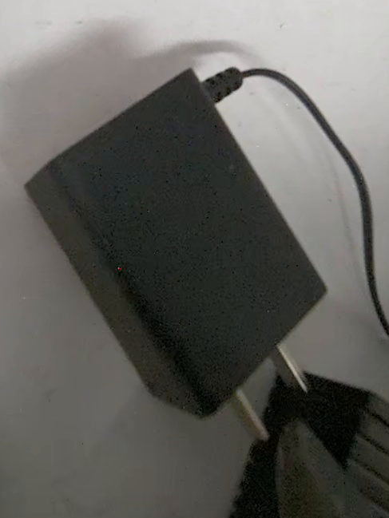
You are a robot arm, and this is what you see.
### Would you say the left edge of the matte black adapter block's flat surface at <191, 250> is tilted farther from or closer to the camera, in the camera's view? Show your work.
Normal (right, down, forward): (0.45, -0.03, -0.89)
Result: Closer

